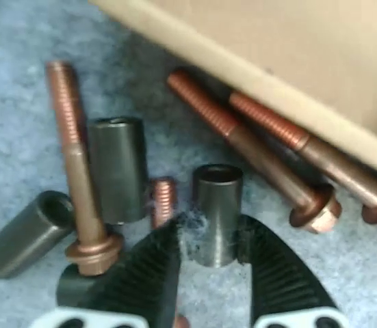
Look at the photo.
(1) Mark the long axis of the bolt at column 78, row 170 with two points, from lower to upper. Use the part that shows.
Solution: column 97, row 274 and column 58, row 61
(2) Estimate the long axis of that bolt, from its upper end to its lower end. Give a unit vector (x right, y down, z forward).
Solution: (0.10, 0.98, 0.20)
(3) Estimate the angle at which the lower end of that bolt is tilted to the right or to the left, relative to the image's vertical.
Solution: Right by 10°.
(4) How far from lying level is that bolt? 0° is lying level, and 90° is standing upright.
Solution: 6°.
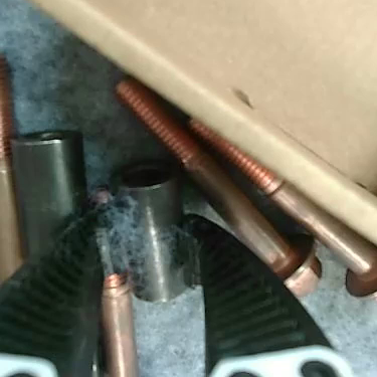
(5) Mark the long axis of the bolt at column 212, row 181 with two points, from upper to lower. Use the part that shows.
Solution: column 122, row 80 and column 311, row 291
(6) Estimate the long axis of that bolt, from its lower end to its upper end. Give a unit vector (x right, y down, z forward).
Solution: (-0.66, -0.72, -0.22)
